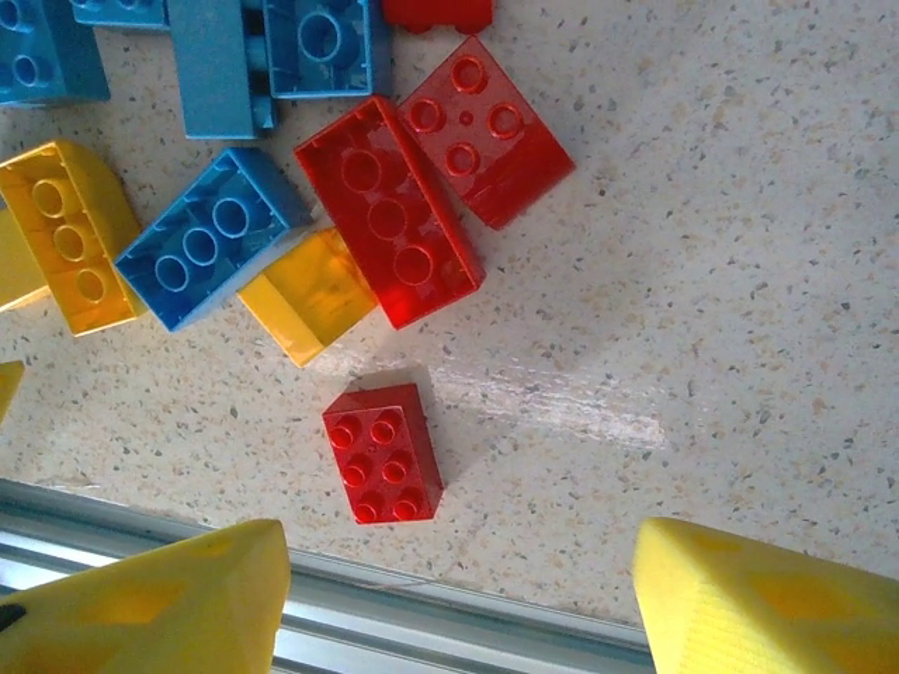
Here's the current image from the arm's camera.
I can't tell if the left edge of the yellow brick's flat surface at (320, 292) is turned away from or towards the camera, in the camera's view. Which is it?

Towards.

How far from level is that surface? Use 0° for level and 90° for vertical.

45 degrees.

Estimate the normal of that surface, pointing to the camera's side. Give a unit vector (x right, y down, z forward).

x=0.41, y=-0.14, z=-0.90

